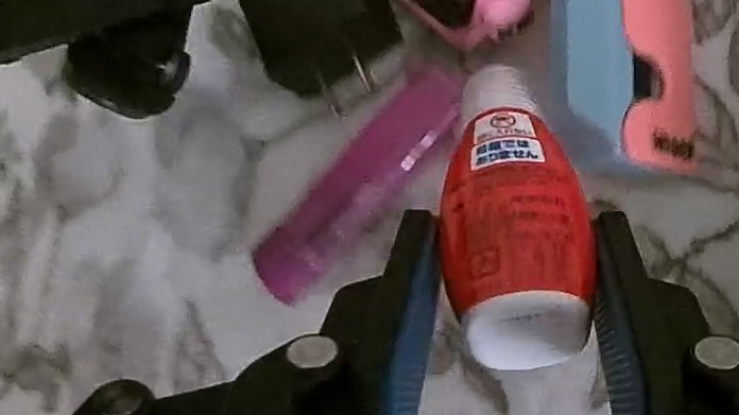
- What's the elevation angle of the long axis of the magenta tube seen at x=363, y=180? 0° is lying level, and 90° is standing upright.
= 1 degree
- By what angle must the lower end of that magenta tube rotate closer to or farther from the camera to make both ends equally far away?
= Turn it closer to the camera by 9 degrees
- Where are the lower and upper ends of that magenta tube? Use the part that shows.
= x=268, y=291 and x=459, y=68
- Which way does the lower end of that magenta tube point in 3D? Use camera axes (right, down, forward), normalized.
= [-0.64, 0.75, 0.17]
